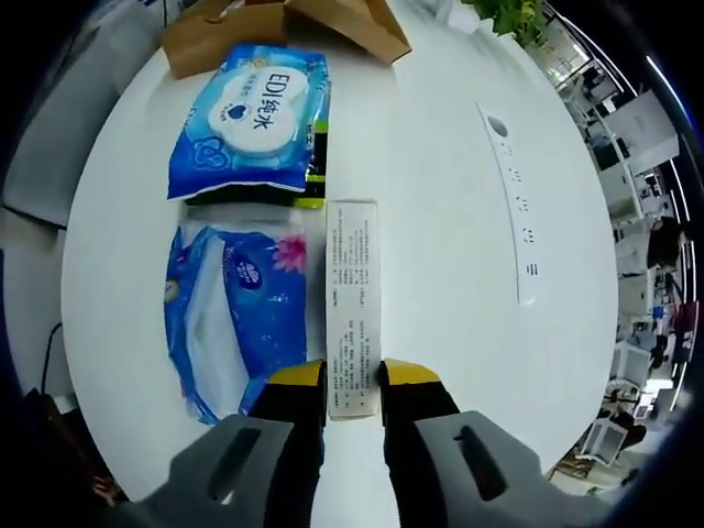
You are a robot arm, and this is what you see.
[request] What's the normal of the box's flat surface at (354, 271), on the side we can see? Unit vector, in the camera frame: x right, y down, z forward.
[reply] x=0.10, y=-0.10, z=-0.99
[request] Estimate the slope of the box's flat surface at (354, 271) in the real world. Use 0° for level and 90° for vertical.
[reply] 5°
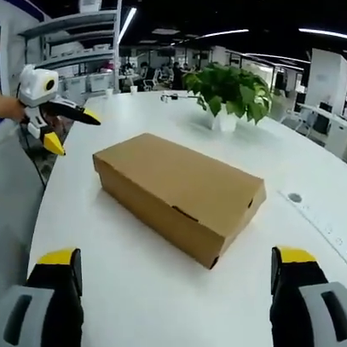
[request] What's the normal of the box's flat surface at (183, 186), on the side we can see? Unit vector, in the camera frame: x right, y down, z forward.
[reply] x=0.03, y=-0.83, z=-0.56
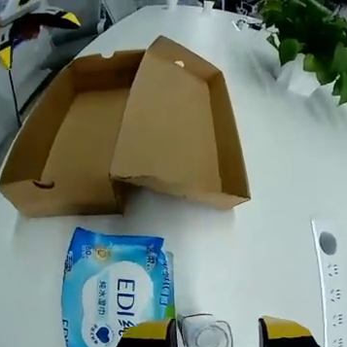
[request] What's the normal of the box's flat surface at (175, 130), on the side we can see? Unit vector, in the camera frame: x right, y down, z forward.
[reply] x=0.57, y=-0.45, z=-0.69
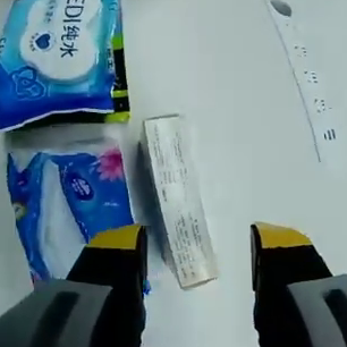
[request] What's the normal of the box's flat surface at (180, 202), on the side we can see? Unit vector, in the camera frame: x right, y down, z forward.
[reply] x=0.29, y=-0.11, z=-0.95
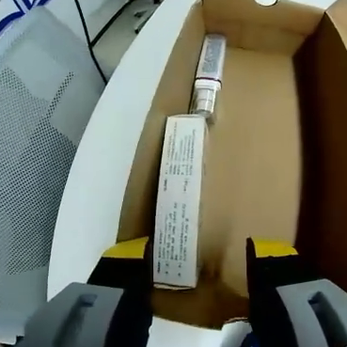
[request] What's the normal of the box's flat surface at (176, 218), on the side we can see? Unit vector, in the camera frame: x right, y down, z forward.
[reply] x=-0.19, y=-0.25, z=-0.95
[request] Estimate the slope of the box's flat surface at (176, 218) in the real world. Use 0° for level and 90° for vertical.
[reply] 3°
